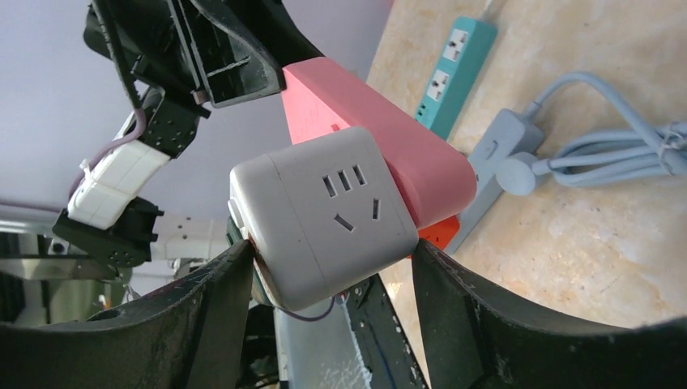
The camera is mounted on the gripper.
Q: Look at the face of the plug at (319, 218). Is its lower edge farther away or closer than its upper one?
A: Closer.
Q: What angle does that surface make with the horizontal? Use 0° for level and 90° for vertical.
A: 78 degrees.
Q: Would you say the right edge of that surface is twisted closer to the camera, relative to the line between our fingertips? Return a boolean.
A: False
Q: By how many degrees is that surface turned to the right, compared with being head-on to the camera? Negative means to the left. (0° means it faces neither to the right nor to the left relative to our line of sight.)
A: 8
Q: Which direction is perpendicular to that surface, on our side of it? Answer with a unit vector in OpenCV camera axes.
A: x=0.20, y=-0.26, z=-0.95
